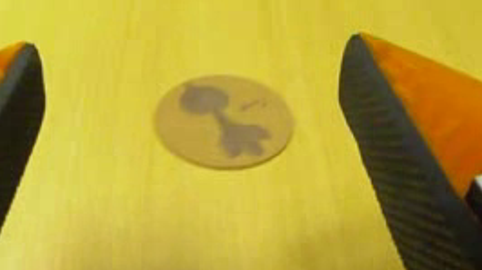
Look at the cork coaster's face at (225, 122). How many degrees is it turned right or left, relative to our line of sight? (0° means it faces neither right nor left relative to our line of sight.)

Right by 4°

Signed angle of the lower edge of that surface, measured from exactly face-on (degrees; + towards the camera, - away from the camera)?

34

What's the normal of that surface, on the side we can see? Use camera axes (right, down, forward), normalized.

(0.08, -0.54, -0.83)

